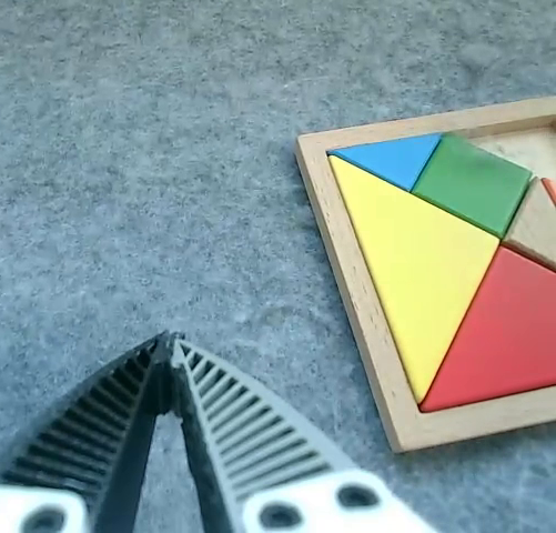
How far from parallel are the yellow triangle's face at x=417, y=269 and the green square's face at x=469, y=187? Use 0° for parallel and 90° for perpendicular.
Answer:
2°
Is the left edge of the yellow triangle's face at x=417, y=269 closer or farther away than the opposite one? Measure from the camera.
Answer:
closer
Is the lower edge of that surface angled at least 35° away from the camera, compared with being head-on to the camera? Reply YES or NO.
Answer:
NO
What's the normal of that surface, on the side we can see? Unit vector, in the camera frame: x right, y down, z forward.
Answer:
x=0.12, y=-0.42, z=-0.90
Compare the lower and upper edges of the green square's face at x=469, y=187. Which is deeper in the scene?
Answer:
upper
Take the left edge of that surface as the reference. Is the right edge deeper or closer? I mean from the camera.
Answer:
deeper
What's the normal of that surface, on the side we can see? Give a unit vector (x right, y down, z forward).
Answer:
x=0.13, y=-0.44, z=-0.89
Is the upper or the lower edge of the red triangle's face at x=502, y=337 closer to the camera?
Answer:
lower
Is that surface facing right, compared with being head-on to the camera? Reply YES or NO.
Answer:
YES
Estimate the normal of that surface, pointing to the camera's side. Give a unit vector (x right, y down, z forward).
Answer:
x=0.14, y=-0.41, z=-0.90
